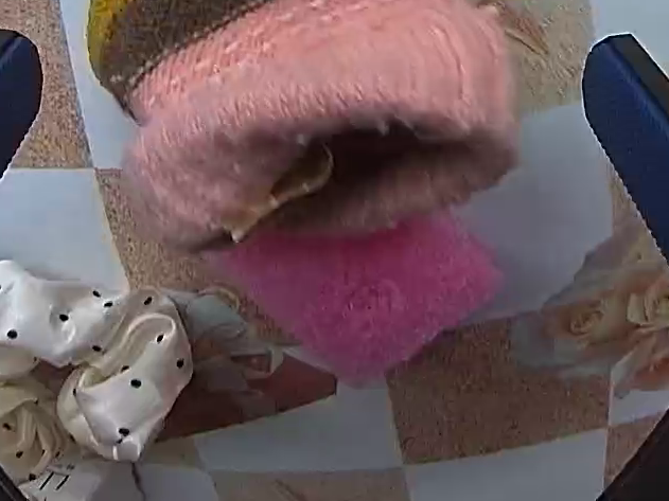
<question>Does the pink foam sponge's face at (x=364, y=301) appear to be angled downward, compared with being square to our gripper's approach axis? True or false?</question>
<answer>False.</answer>
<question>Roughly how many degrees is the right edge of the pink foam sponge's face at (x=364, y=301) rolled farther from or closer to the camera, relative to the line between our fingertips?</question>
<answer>Closer by 2°.</answer>
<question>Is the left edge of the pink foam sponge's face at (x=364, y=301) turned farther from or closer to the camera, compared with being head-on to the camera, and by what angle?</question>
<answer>Closer by 4°.</answer>
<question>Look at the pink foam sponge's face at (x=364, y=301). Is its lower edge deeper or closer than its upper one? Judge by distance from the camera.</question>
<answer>Deeper.</answer>
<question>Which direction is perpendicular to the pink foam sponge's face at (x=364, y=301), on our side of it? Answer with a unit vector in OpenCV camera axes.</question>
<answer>(0.01, 0.49, -0.87)</answer>
